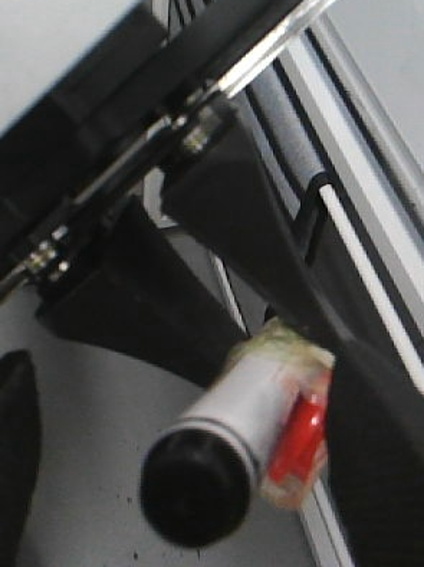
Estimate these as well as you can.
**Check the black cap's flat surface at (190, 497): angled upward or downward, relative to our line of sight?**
downward

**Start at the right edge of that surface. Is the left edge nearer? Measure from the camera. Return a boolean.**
false

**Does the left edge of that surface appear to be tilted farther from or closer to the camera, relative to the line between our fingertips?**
farther from the camera

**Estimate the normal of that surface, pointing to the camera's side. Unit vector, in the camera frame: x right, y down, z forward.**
(-0.12, 0.13, -0.98)

